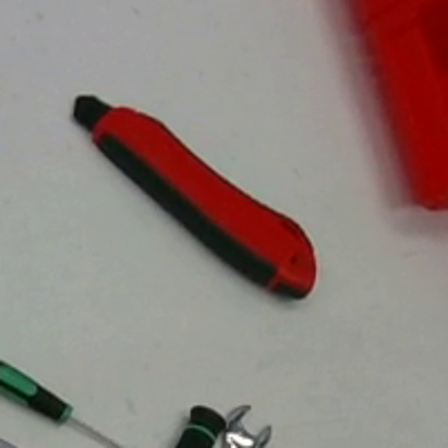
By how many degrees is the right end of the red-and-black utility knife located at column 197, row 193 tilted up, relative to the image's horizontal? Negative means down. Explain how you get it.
Ends: right column 310, row 288; left column 79, row 95
Result: -40
